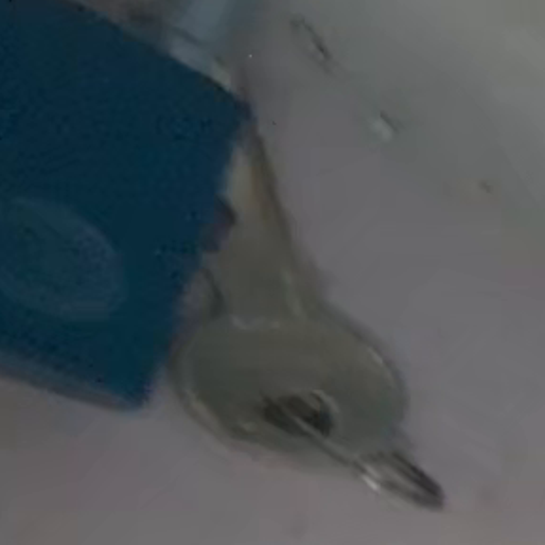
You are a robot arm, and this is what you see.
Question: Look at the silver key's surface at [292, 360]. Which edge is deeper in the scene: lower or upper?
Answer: Upper

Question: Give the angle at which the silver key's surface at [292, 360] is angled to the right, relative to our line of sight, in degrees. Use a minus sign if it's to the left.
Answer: 18

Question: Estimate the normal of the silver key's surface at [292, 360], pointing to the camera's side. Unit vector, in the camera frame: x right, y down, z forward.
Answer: [0.30, -0.18, -0.94]

